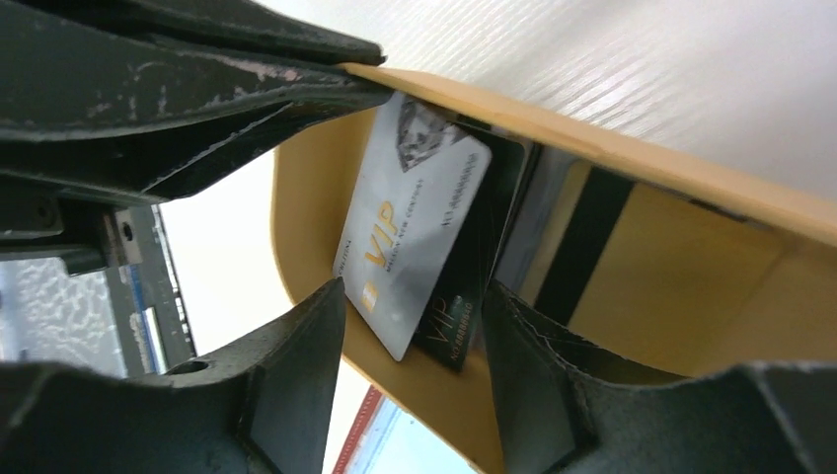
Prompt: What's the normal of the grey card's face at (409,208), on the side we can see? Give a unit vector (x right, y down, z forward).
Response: (-0.65, 0.15, -0.74)

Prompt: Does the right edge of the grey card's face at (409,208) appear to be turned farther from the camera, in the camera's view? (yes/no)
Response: No.

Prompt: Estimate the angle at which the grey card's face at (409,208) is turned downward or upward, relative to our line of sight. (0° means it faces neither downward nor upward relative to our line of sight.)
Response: 8 degrees down.

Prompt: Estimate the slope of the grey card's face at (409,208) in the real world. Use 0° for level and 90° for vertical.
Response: 9 degrees.

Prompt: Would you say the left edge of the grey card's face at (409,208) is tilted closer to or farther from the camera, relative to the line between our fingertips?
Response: Farther.

